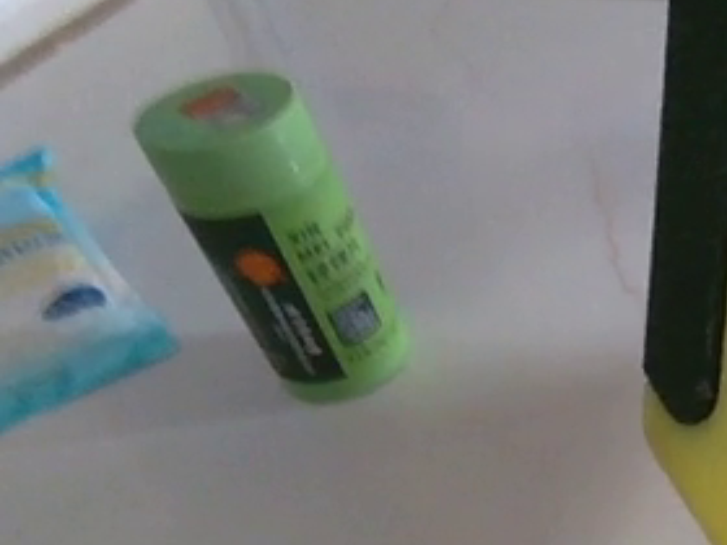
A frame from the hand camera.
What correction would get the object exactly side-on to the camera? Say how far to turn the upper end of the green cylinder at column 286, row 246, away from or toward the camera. Turn it 29 degrees away from the camera.
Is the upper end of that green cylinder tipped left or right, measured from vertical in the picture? Left.
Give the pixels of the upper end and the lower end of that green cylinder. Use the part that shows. column 202, row 82 and column 361, row 394
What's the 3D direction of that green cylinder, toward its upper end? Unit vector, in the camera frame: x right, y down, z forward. x=-0.32, y=-0.80, z=-0.50
